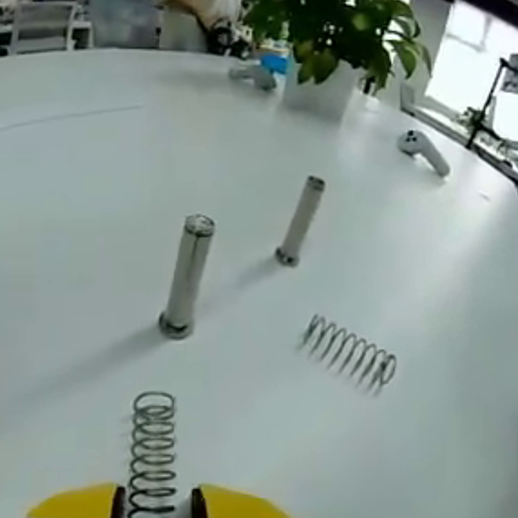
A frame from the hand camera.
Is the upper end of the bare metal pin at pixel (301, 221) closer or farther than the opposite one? Closer
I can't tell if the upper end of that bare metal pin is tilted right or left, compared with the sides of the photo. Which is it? Right
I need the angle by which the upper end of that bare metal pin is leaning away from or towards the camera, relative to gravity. 0°
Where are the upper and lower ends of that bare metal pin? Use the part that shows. (318, 177) and (283, 264)
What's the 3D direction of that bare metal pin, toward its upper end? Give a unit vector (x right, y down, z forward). x=0.30, y=-0.78, z=-0.55
